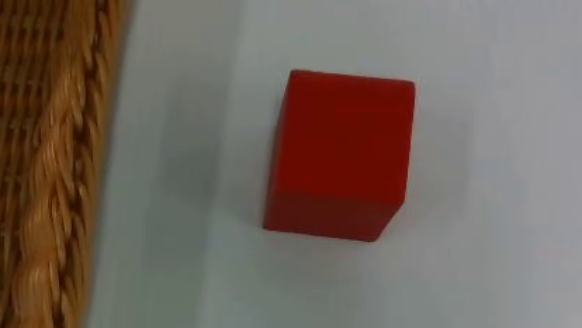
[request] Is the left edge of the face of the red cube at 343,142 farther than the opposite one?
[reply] no
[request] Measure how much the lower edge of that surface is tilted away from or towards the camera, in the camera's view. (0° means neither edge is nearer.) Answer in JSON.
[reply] {"direction": "towards", "degrees": 26}
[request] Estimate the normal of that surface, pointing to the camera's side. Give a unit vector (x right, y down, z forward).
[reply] (0.10, -0.41, -0.91)
